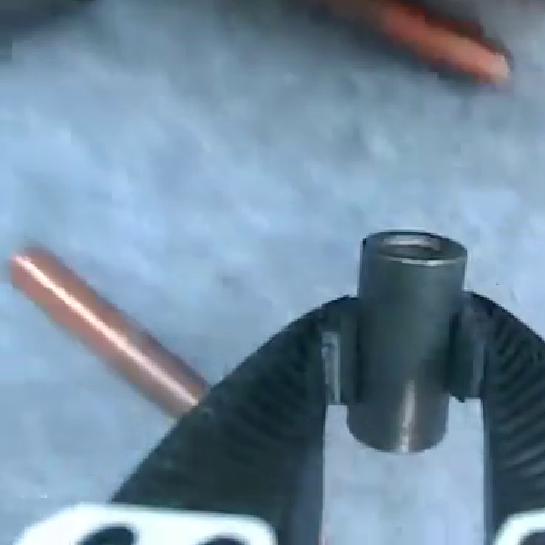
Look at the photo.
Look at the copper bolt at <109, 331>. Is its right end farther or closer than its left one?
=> Closer.
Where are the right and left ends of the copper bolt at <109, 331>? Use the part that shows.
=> <196, 404> and <17, 254>
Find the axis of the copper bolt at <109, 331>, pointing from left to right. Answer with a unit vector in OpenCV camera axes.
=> (0.75, 0.65, -0.11)
